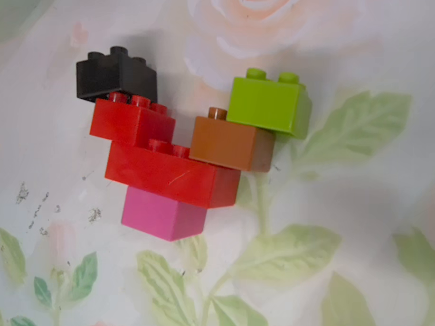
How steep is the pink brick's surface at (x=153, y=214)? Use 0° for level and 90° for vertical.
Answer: 2 degrees.
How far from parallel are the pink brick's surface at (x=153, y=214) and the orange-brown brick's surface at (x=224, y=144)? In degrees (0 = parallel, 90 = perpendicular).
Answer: 3 degrees.
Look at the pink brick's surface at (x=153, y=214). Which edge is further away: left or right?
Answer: The left edge.
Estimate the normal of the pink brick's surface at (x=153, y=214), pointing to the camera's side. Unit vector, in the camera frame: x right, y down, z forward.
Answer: (-0.44, 0.00, -0.90)
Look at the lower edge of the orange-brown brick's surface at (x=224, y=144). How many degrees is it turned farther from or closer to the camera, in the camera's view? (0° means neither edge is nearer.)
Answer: 4 degrees closer to the camera.
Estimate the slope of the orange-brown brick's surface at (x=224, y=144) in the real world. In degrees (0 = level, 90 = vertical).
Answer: 3 degrees.
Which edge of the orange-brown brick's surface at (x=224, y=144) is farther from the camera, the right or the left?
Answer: The left edge.
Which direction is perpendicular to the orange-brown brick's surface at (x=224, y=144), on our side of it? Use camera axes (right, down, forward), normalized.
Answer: (-0.39, -0.02, -0.92)
